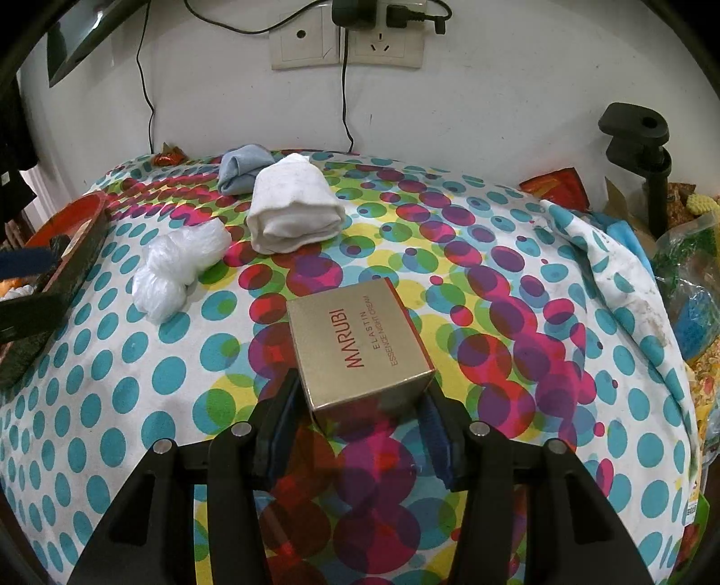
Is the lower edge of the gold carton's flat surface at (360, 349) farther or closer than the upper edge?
Closer
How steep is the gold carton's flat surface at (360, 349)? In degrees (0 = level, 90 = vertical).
3 deg
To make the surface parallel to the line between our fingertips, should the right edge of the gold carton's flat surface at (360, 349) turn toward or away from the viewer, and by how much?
Turn it away from the viewer by 3 deg
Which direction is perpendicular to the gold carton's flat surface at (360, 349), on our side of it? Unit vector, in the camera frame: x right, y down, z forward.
[-0.04, -0.63, -0.78]
